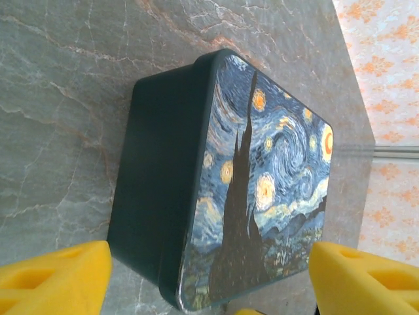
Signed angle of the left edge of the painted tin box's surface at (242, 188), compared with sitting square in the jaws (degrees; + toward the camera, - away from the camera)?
47
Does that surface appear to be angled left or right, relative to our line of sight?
right
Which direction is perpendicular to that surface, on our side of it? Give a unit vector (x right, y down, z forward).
x=0.73, y=0.05, z=-0.68
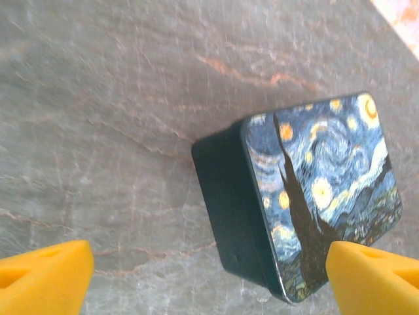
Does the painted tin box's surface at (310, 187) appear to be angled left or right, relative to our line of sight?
right
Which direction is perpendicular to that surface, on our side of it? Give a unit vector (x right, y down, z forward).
x=0.50, y=-0.13, z=-0.85
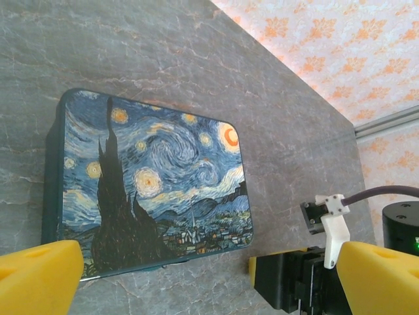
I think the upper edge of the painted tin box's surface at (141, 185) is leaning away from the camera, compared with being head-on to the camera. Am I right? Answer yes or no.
yes
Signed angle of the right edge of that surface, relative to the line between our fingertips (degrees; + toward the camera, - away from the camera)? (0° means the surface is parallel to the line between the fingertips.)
-41
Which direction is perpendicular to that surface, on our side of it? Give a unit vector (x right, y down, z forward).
x=0.64, y=-0.28, z=-0.72
